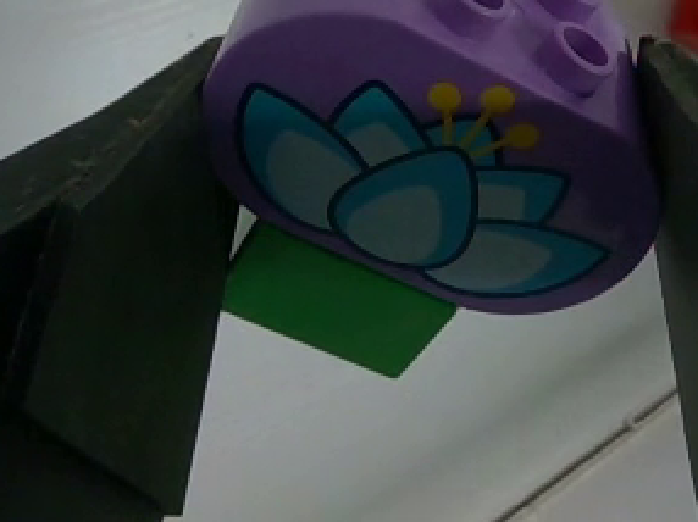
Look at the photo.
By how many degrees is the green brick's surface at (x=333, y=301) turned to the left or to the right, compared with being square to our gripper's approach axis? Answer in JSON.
{"direction": "right", "degrees": 2}
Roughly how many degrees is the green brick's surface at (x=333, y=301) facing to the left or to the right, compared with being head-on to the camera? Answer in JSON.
{"direction": "left", "degrees": 7}
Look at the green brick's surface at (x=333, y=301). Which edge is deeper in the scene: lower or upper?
lower
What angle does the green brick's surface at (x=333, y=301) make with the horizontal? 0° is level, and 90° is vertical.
38 degrees
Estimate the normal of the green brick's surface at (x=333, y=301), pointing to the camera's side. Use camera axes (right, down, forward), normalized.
(-0.07, 0.71, -0.70)
